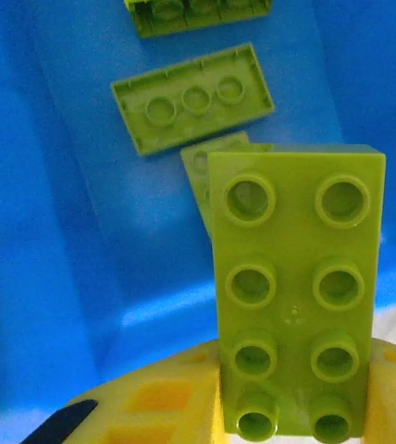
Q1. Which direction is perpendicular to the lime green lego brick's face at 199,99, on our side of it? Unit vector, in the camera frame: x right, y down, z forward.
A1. [0.01, 0.04, -1.00]

